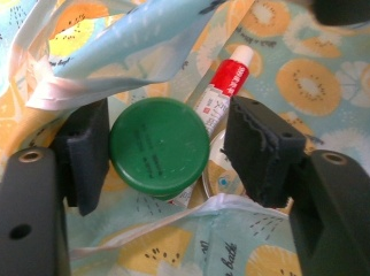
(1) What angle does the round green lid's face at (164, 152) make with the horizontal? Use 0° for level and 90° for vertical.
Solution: 3°
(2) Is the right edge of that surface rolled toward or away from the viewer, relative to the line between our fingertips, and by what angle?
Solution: 1° away from the viewer
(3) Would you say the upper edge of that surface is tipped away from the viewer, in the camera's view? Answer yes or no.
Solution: yes
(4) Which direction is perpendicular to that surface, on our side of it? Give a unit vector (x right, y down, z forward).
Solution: (0.15, -0.29, -0.95)
